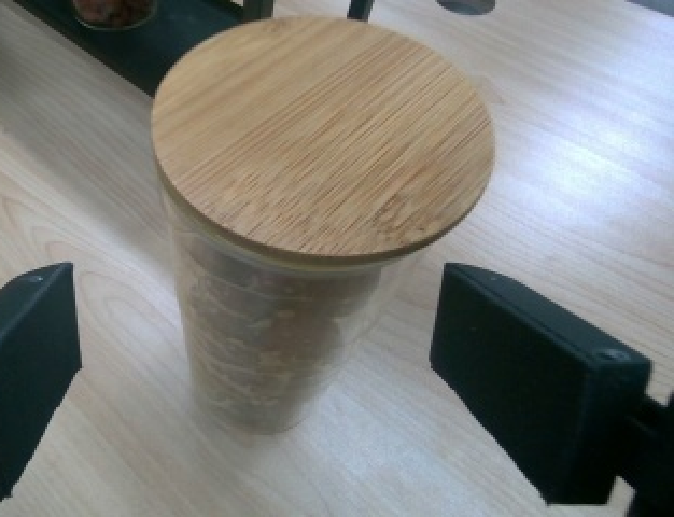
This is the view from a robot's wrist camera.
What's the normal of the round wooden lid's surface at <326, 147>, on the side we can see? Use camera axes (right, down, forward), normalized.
[0.20, -0.51, -0.84]
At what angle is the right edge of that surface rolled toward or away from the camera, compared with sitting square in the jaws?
toward by 1°
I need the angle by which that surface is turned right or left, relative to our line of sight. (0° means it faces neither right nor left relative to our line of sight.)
right by 13°
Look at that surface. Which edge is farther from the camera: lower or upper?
upper
